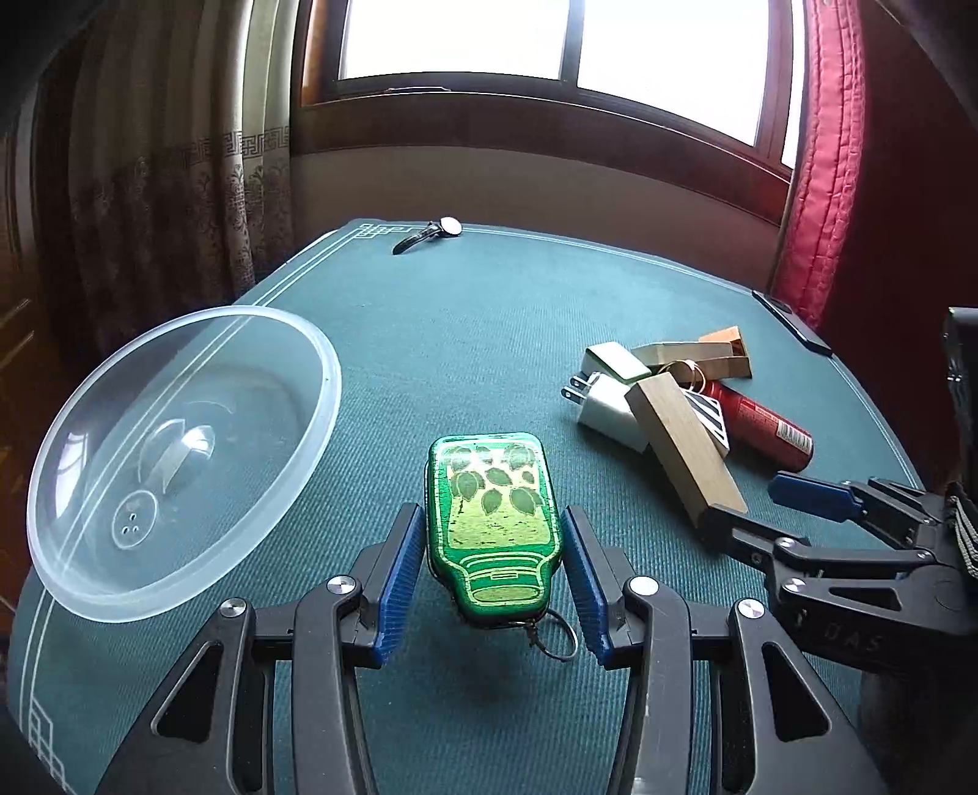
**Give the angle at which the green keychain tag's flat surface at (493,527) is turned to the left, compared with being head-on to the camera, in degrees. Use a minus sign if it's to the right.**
-4

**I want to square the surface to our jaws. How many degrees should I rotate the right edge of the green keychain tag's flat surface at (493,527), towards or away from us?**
Turn it towards us by 2°

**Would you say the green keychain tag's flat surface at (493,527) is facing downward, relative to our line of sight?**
No

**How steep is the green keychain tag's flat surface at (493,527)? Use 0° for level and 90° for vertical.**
8°

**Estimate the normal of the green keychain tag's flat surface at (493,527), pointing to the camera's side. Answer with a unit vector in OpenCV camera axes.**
(0.06, -0.66, -0.75)

